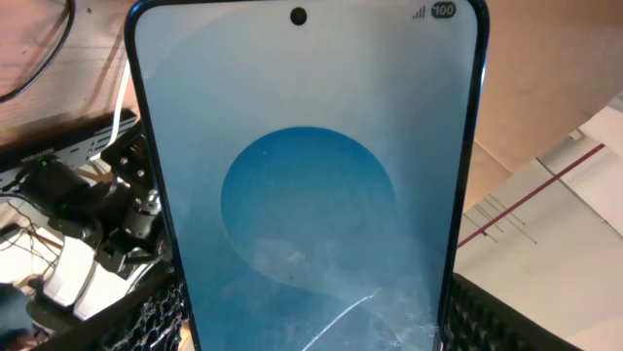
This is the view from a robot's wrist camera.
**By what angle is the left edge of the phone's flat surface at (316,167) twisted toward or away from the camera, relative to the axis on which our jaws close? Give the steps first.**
Normal (right, down, forward): [-0.04, 0.33, -0.94]
Line between the fingertips: [1.00, 0.01, -0.01]
Result: 2 deg away

